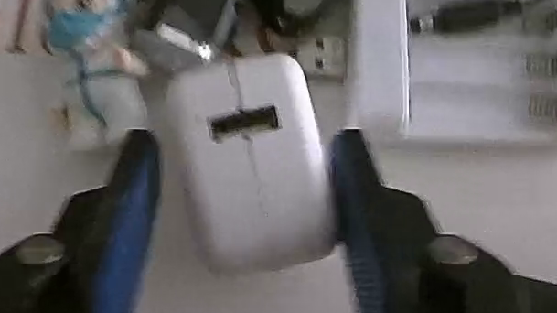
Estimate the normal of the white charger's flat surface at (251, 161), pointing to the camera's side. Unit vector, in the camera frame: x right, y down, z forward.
(0.04, -0.04, -1.00)
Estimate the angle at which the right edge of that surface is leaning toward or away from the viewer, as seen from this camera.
0°
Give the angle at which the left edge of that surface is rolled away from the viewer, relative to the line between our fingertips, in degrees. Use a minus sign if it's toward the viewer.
2
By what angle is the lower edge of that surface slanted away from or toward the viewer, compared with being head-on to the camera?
2° toward the viewer
